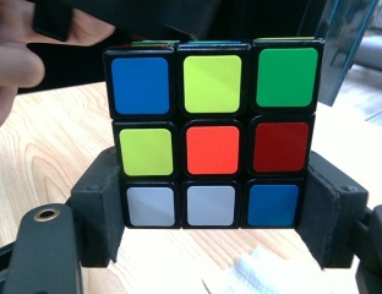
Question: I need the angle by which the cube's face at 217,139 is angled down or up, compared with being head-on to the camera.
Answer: 19 deg down.

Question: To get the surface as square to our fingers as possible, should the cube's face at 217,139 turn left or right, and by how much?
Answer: Turn it 3 deg right.

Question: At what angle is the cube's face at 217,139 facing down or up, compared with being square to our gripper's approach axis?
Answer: 2 deg down.

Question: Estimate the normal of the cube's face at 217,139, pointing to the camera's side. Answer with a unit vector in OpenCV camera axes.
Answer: x=-0.02, y=0.35, z=-0.94

